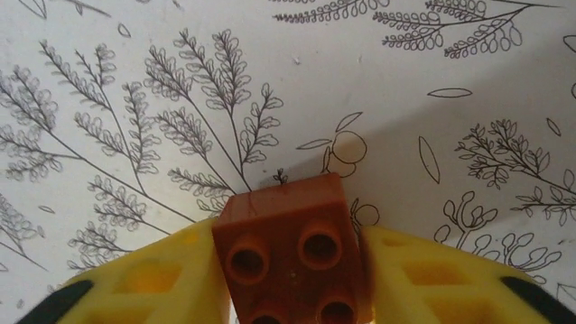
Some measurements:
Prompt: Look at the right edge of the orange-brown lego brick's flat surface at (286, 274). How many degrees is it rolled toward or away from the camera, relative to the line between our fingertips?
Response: toward by 3°

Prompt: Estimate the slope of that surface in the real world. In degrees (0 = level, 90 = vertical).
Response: 3°

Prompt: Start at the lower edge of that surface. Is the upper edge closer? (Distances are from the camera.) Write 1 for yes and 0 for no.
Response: 1

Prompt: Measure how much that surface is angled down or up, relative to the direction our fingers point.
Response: up by 18°

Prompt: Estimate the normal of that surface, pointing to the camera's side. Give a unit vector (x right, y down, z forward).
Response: (-0.06, 0.27, -0.96)

